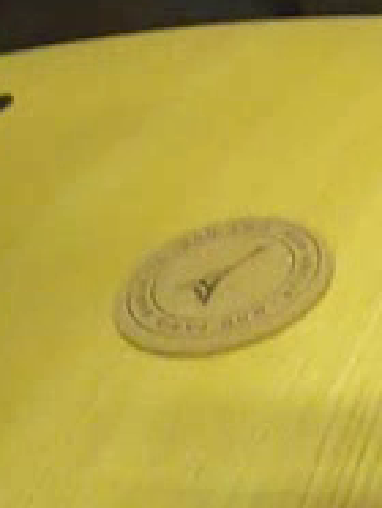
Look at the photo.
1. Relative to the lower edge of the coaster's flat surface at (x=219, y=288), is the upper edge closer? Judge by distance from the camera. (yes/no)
no
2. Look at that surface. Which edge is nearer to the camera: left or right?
right
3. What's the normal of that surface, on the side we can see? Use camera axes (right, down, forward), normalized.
[-0.30, -0.79, -0.53]
